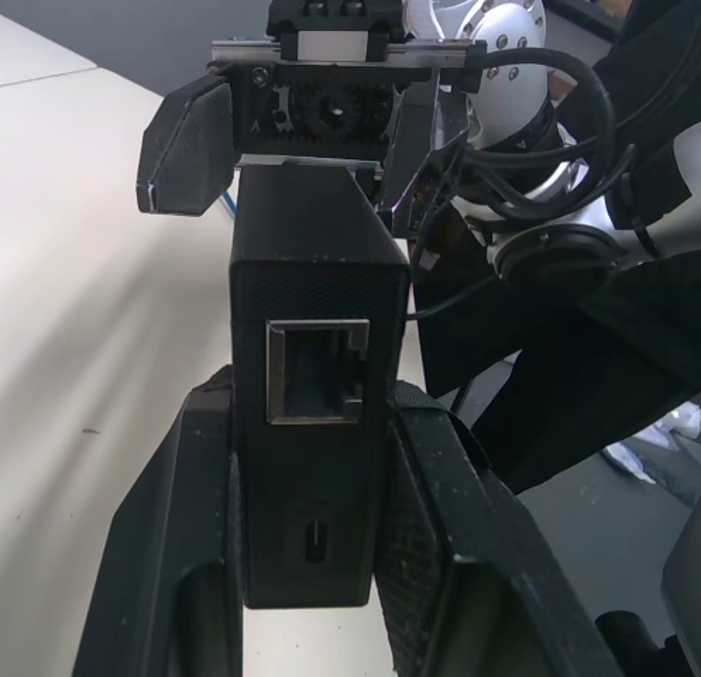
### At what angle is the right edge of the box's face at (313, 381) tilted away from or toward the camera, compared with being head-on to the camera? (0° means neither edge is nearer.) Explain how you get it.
Normal (right, down, forward): x=0.14, y=0.30, z=-0.94
Result: 5 degrees away

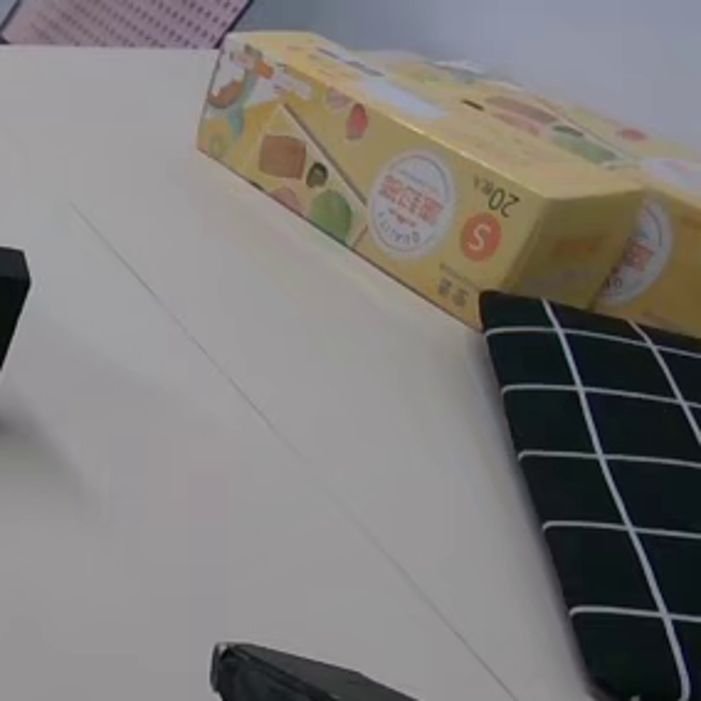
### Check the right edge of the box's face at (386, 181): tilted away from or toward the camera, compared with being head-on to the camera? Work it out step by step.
Normal (right, down, forward): x=-0.68, y=0.09, z=-0.73
Result: toward

